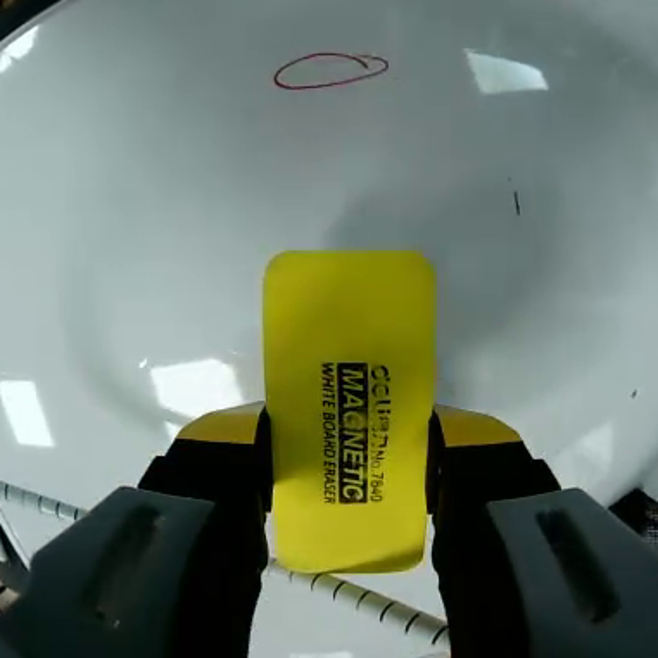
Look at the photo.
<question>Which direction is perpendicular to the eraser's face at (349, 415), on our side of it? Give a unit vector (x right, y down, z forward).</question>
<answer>(-0.04, 0.03, -1.00)</answer>
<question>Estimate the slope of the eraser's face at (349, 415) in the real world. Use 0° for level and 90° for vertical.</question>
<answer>6°.</answer>
